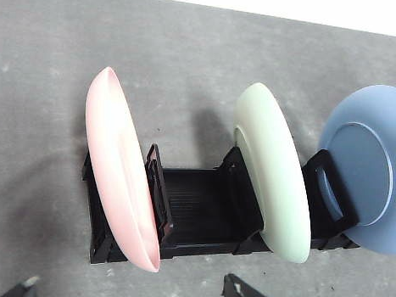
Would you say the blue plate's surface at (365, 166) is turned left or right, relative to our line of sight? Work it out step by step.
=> Normal (right, down, forward): [-0.95, 0.07, -0.29]
Result: Left
